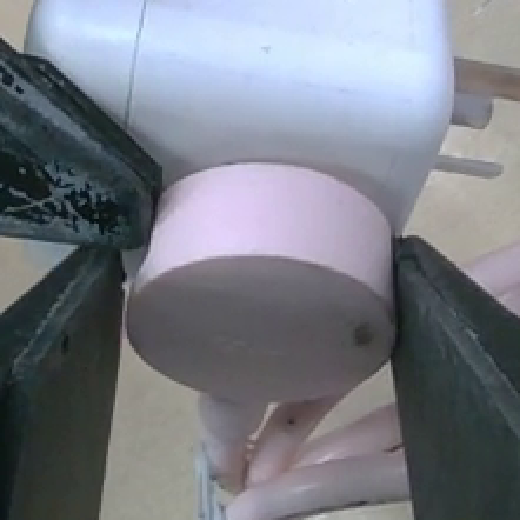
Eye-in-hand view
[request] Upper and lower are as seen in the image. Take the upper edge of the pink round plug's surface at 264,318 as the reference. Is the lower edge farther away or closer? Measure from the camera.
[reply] farther away
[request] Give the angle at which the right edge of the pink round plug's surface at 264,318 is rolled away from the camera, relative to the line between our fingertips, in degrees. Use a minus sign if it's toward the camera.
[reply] -3
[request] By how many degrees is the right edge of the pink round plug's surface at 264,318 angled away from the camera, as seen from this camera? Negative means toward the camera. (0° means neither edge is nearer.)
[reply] -5
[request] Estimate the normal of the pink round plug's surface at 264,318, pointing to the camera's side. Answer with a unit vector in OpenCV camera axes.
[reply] [-0.05, 0.79, -0.61]
